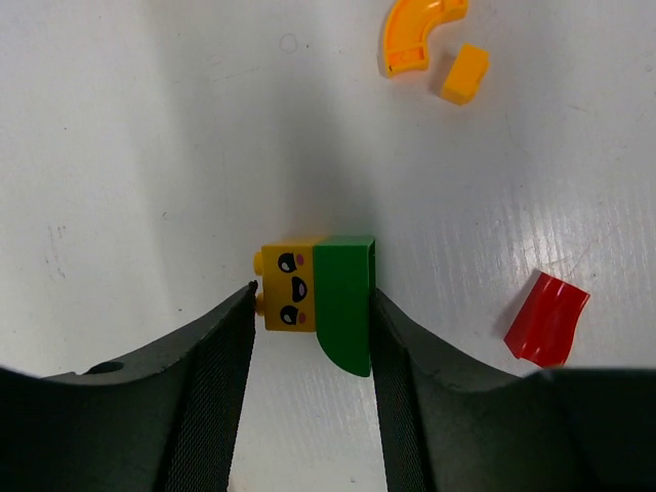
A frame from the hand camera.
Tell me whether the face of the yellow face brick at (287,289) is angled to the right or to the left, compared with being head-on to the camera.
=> to the left
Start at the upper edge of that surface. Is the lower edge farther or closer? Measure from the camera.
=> farther
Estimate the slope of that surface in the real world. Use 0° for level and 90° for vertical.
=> 4 degrees
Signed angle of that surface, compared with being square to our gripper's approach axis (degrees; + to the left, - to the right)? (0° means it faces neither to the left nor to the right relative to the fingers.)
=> 16
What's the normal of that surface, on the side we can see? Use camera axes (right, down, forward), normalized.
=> [-0.23, 0.17, -0.96]
